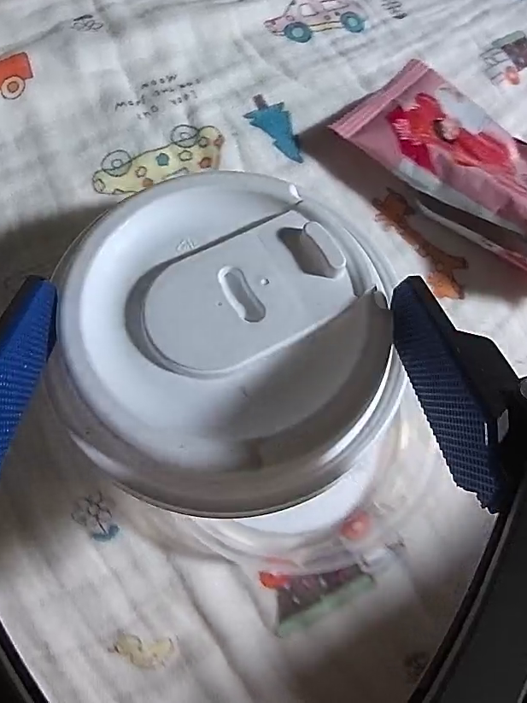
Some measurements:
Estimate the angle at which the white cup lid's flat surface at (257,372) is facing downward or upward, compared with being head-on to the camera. 11° up
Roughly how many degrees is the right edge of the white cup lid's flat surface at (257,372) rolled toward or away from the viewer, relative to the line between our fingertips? 3° away
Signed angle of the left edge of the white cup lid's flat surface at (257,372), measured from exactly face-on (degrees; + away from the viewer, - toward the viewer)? -8
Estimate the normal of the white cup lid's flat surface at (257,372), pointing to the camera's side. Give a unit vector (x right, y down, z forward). [0.14, -0.22, -0.96]
